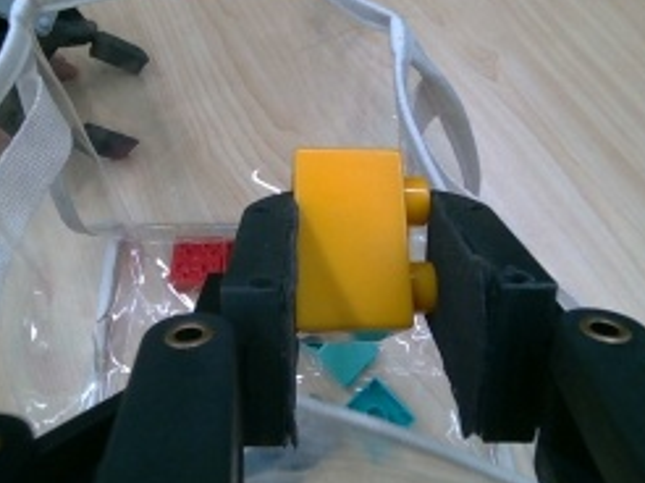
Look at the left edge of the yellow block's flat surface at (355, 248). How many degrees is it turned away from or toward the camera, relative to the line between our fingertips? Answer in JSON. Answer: {"direction": "away", "degrees": 2}
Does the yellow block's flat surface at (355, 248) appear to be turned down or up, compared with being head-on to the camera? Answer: Up
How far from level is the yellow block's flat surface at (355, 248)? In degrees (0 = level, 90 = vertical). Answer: 10 deg
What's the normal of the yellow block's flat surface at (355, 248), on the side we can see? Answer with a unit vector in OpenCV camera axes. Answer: x=-0.02, y=-0.23, z=-0.97
